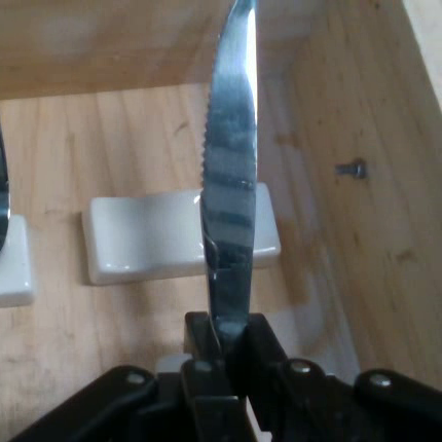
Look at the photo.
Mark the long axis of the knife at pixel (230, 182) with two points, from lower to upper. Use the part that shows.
(225, 353) and (236, 0)
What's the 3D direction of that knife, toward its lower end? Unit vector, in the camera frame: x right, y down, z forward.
(-0.03, 0.99, 0.11)
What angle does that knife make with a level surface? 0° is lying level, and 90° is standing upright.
28°
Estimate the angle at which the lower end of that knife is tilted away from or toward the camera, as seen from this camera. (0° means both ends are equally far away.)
Away from the camera by 3°
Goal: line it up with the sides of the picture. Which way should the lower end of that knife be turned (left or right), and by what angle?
Turn it right by 2°
